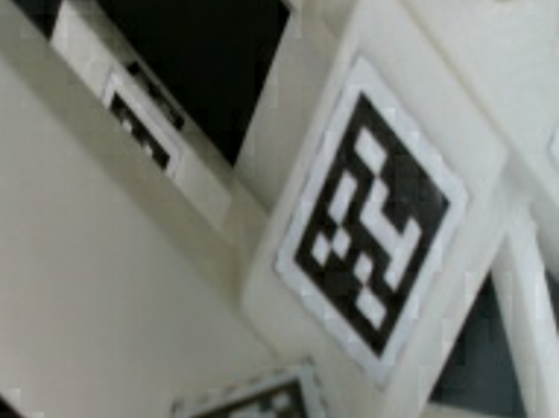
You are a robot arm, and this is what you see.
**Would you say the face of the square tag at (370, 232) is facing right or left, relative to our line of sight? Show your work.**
Normal (right, down, forward): x=0.10, y=0.16, z=-0.98
Result: Right.

